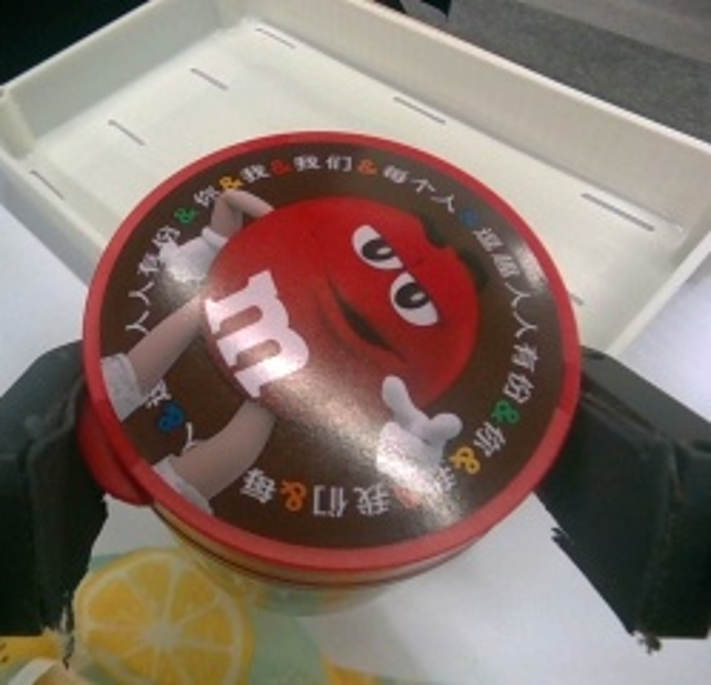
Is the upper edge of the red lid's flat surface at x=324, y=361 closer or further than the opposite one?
Further
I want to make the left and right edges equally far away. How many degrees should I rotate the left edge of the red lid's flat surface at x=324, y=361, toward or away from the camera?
Turn it 6 degrees away from the camera
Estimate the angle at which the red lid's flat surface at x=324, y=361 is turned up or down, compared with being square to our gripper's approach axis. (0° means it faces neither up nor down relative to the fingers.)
44 degrees up
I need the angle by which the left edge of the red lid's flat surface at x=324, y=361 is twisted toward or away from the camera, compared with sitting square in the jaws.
0 degrees
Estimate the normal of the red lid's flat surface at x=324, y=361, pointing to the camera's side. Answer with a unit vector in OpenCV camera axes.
x=0.14, y=-0.44, z=-0.89
